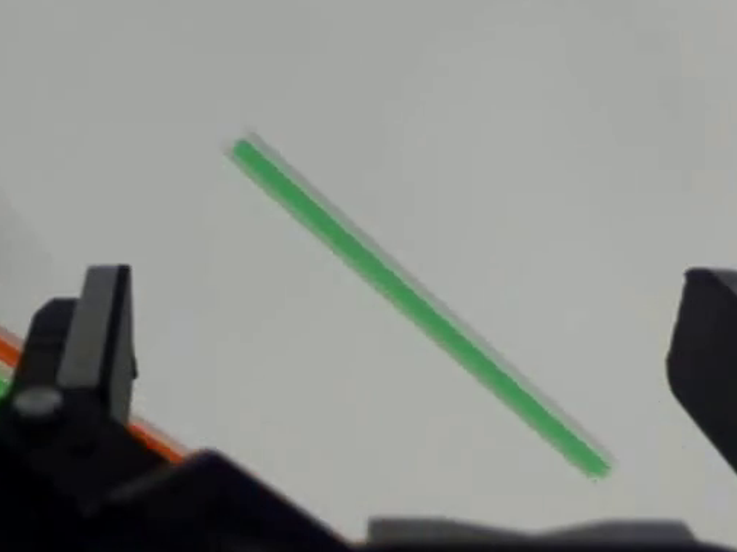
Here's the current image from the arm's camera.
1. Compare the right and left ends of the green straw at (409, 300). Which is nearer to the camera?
the left end
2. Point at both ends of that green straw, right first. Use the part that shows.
(605, 475) and (235, 144)
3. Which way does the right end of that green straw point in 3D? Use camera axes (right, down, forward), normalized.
x=0.69, y=0.62, z=0.36
